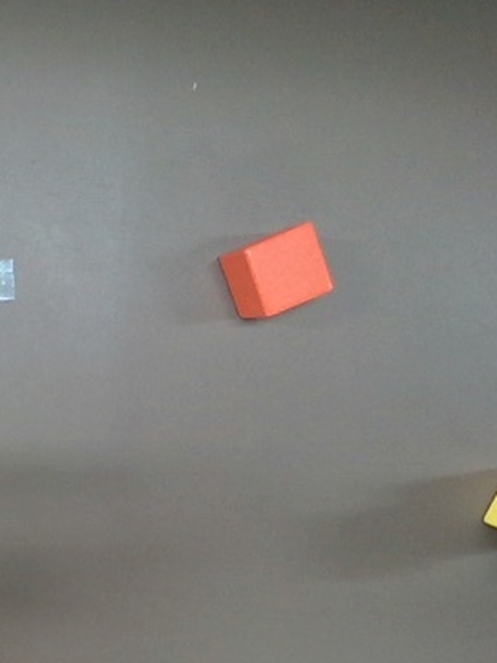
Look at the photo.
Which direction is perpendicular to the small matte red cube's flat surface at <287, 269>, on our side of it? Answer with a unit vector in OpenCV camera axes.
[0.41, 0.05, -0.91]
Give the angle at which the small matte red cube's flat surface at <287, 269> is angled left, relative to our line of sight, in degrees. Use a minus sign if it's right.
-27
